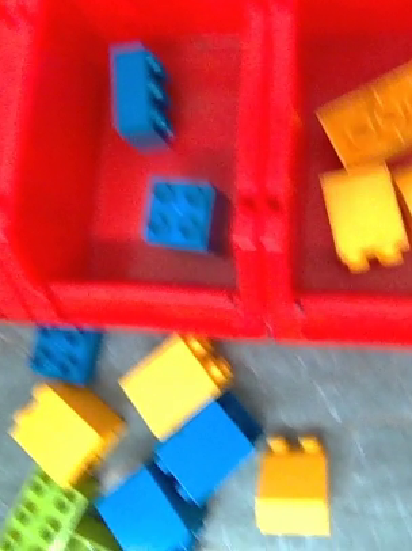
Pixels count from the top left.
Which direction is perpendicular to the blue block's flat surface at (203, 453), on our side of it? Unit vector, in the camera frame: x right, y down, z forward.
(-0.25, -0.08, -0.97)
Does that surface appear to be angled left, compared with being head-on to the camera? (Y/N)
Y
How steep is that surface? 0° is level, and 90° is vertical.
1 degree.
